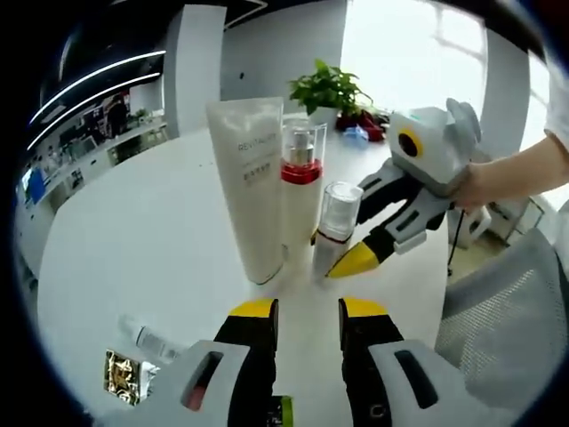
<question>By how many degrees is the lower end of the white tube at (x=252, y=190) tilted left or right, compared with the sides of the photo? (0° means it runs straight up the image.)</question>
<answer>Right by 6°.</answer>
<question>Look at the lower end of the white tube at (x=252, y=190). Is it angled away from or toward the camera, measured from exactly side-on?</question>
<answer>Away.</answer>
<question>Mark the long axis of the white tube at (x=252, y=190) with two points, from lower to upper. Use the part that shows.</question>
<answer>(x=266, y=283) and (x=246, y=98)</answer>
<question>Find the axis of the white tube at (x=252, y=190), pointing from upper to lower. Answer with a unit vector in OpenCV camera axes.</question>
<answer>[0.02, 0.82, 0.57]</answer>
